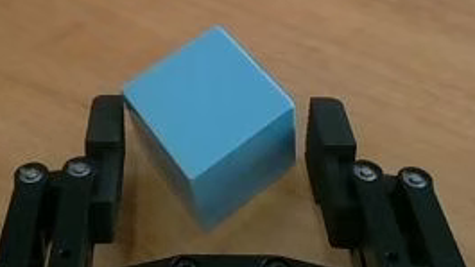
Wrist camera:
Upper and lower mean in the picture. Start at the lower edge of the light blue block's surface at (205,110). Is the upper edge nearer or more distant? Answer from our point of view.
More distant.
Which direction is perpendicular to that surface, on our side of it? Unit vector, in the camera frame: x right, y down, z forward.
[0.05, -0.53, -0.85]
